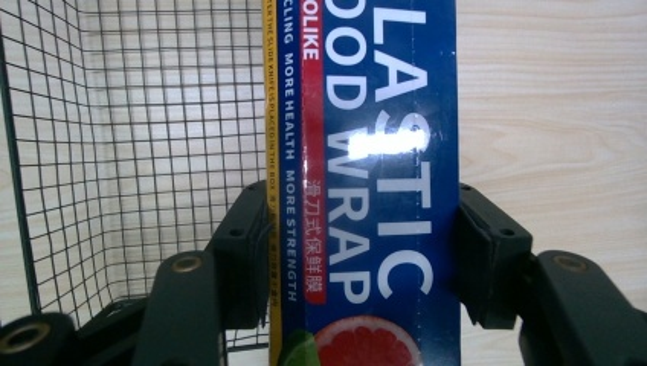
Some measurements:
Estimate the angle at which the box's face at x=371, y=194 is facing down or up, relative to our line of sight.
1 degree up.
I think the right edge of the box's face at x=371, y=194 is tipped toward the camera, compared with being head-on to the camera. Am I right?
No.
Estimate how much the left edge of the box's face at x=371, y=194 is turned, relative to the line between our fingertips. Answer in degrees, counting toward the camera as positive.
9
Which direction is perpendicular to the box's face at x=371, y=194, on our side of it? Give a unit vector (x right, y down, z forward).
[0.15, -0.06, -0.99]
